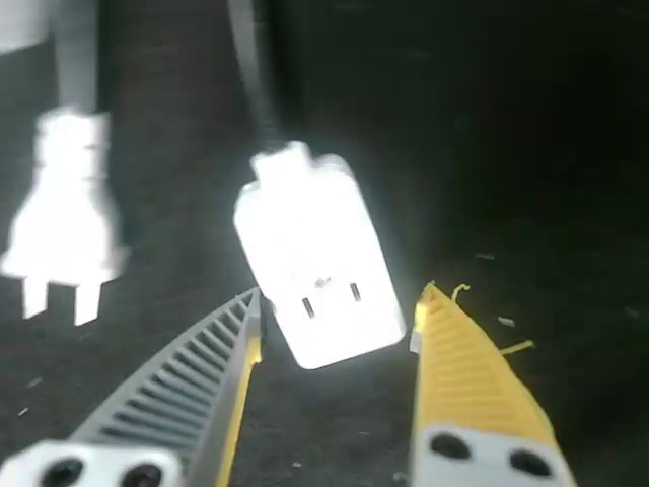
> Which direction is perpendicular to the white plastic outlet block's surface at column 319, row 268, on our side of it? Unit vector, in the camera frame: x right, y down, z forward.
[0.03, 0.36, -0.93]
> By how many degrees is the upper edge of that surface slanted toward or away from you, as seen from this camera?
24° toward me
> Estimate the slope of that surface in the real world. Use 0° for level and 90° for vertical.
7°
